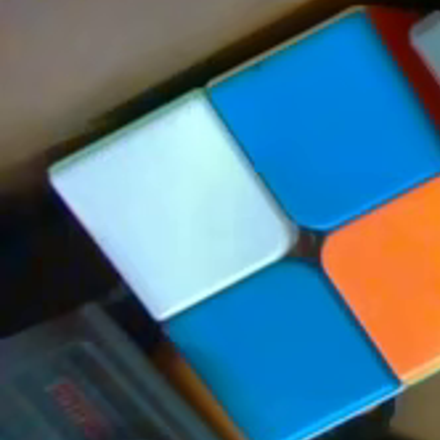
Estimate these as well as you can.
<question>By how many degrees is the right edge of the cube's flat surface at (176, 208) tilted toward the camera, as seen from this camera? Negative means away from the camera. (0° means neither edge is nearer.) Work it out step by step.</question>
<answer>Normal (right, down, forward): [-0.55, 0.18, -0.81]
Result: 36</answer>
